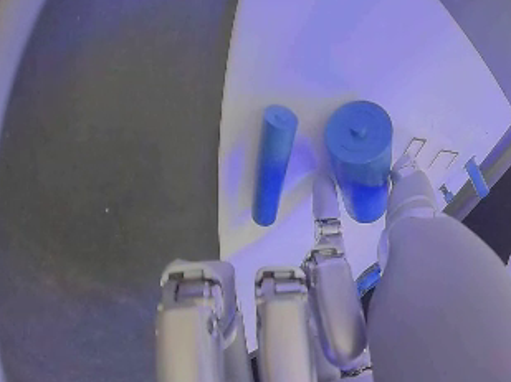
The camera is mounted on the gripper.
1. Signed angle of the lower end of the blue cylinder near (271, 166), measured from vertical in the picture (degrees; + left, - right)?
9
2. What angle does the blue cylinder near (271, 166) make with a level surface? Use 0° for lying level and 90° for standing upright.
1 deg
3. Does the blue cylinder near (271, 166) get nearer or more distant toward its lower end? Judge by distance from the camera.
more distant
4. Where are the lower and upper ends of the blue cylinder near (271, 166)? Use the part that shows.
(263, 225) and (283, 106)
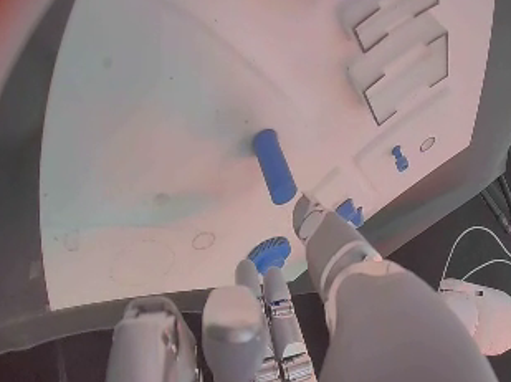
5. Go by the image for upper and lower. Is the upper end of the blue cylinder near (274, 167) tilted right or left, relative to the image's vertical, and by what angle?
left by 21 deg
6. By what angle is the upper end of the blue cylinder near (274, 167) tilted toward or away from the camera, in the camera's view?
away by 39 deg
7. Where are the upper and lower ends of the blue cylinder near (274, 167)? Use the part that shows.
(260, 131) and (287, 201)
